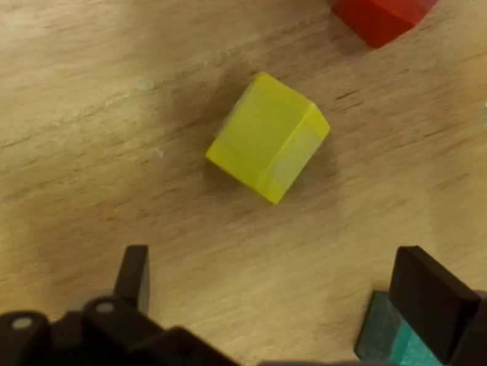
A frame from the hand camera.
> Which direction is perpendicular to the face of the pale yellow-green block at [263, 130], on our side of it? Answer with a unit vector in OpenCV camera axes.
[-0.18, -0.07, -0.98]
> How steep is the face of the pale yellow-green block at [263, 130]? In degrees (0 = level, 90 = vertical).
31 degrees.
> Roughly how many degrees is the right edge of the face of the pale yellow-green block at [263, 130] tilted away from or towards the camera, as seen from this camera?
8 degrees towards.
